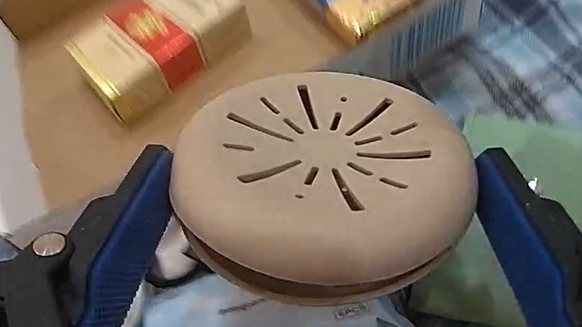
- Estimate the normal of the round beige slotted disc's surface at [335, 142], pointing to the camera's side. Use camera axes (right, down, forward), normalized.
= x=0.00, y=-0.74, z=-0.67
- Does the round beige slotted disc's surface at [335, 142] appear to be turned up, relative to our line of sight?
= yes
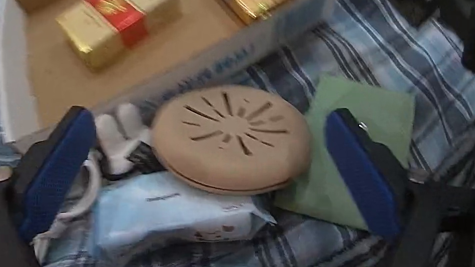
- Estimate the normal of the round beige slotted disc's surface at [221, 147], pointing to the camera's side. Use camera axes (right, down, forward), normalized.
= x=0.17, y=-0.76, z=-0.62
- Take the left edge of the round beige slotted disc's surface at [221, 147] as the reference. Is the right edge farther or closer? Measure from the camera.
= farther
